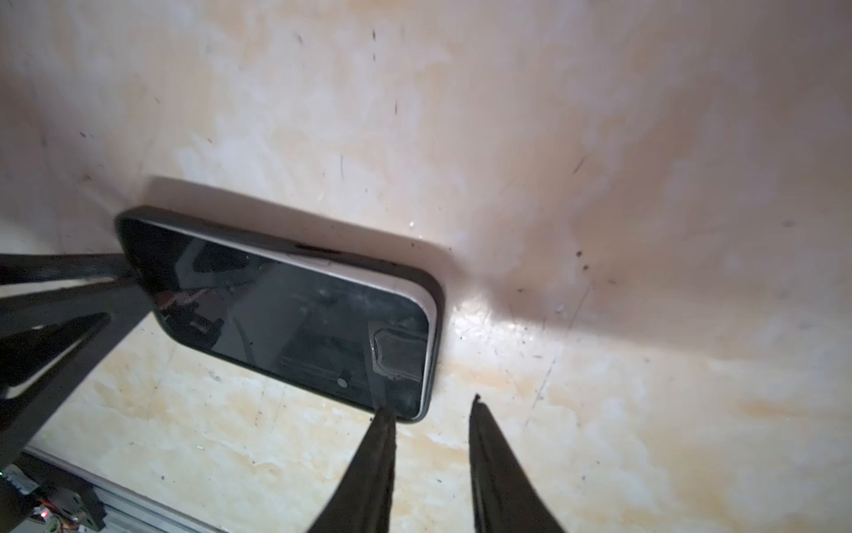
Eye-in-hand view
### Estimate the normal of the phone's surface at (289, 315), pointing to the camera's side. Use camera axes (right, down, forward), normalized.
(-0.27, 0.45, -0.85)

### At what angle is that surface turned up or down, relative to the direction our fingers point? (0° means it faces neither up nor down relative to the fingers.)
0°

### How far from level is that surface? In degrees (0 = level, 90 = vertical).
3°

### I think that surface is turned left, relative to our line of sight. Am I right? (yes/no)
yes

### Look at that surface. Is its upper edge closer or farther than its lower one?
closer

